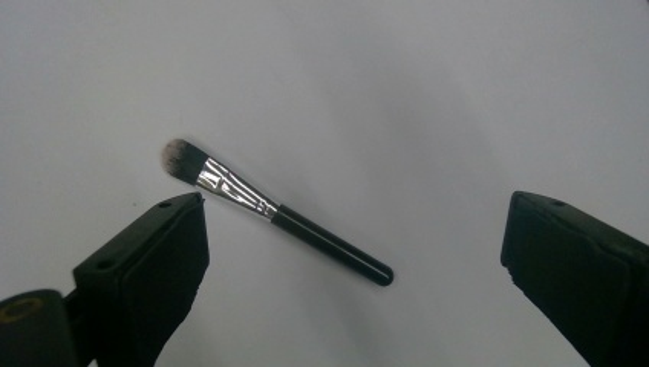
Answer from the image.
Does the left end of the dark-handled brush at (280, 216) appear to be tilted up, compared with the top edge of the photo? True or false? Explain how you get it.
Ends: left (163, 150); right (392, 279)
Result: True.

